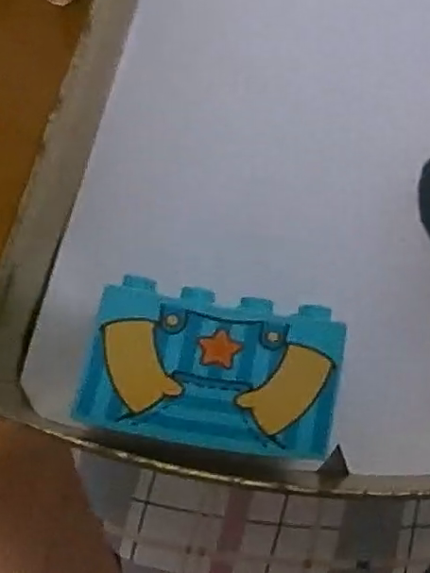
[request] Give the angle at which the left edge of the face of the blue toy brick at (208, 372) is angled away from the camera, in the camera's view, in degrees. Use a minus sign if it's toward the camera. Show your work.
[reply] Normal (right, down, forward): (0.07, -0.21, -0.98)
Result: -3
